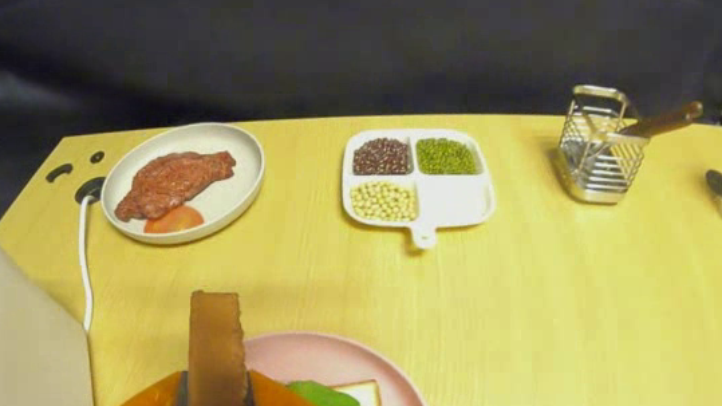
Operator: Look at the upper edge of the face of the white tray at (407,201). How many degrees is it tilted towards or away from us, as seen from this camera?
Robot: 42 degrees away
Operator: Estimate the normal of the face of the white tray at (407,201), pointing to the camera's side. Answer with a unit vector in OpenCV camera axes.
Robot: [-0.05, -0.67, -0.74]
